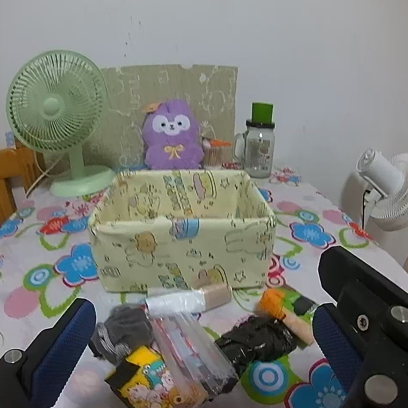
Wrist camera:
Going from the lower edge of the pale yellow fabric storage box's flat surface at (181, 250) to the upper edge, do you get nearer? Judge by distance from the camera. Yes.
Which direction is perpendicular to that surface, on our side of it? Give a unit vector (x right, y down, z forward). x=0.11, y=0.46, z=-0.88
